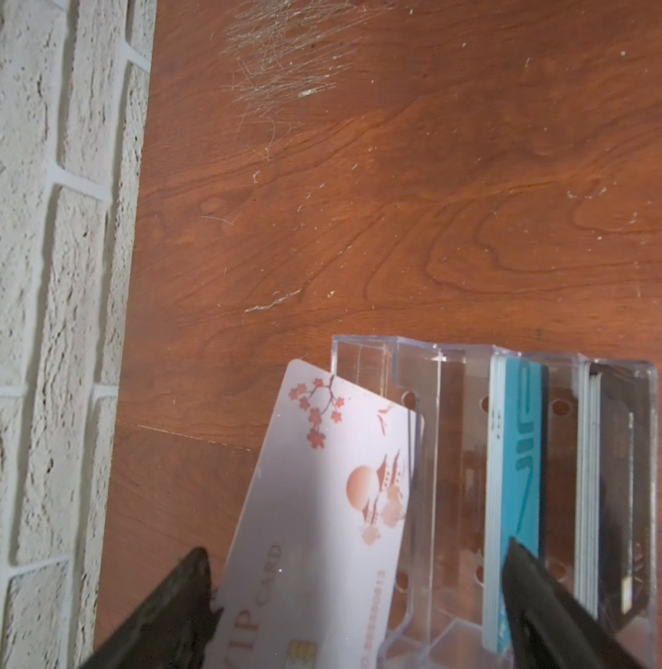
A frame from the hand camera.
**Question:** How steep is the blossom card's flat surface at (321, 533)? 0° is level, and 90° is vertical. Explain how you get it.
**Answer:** Normal (right, down, forward): x=0.49, y=-0.18, z=-0.85
Up: x=-0.54, y=-0.12, z=-0.83
Result: 62 deg.

